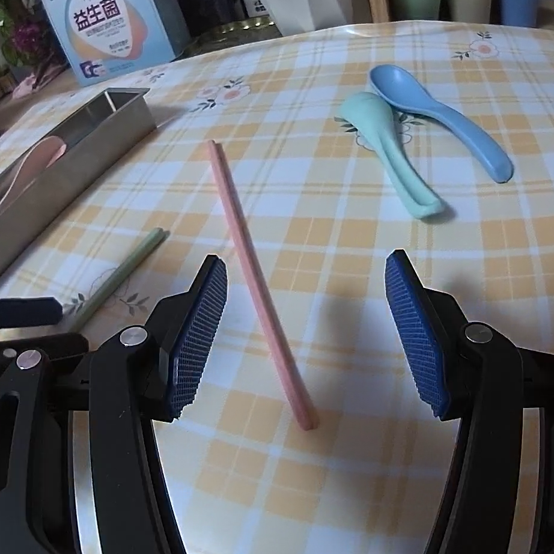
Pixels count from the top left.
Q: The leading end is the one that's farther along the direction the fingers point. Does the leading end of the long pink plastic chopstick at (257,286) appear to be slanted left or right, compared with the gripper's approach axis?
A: Left.
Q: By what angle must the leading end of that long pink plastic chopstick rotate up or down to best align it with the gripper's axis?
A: Turn it 21 degrees down.
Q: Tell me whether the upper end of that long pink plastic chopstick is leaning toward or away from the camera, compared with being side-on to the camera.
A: Away from the camera.
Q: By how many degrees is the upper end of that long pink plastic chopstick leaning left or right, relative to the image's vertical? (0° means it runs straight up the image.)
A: 19 degrees left.
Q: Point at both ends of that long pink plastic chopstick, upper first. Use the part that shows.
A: (212,139) and (310,429)
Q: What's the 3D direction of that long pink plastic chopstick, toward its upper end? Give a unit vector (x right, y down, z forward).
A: (-0.29, -0.74, 0.61)
